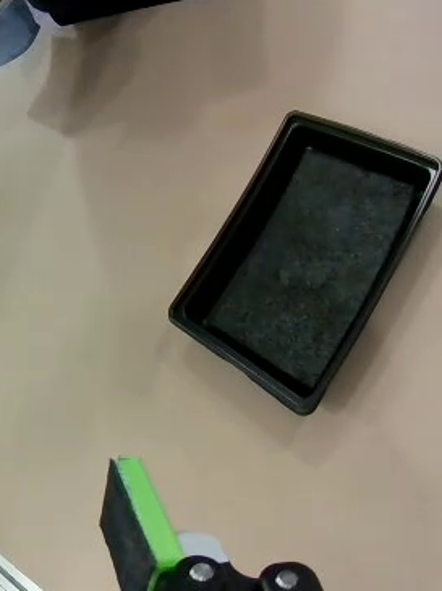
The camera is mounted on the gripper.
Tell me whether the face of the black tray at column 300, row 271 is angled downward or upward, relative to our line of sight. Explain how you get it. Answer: Normal (right, down, forward): [-0.43, -0.40, -0.81]
Result: up
